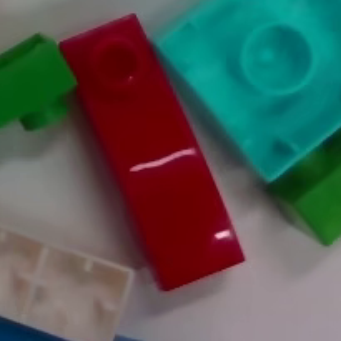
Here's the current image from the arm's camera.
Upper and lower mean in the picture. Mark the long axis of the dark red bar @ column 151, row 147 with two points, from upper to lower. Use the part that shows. column 100, row 26 and column 207, row 277
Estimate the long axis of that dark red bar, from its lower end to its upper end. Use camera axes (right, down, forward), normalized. (-0.35, -0.91, -0.24)
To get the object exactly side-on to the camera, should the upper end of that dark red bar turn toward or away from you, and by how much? Turn it away from me by 13°.
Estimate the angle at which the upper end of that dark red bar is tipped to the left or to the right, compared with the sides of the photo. Left by 23°.
